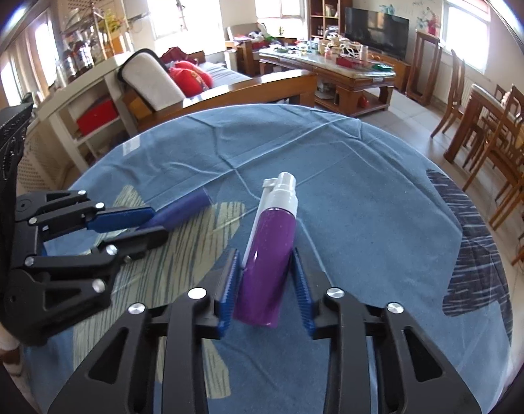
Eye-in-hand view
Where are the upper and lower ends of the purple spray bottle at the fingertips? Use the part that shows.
[283, 171] and [252, 325]
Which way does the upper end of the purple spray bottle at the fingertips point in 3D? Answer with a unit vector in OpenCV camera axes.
(0.20, -0.81, 0.55)
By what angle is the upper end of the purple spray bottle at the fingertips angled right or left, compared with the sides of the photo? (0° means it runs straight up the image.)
Right by 11 deg.
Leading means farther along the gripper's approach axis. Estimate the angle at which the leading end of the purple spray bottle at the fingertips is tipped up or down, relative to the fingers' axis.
Up by 41 deg.
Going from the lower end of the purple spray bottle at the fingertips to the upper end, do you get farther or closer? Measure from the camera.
Farther.
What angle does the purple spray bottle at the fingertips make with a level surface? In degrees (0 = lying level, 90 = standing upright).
0 deg.
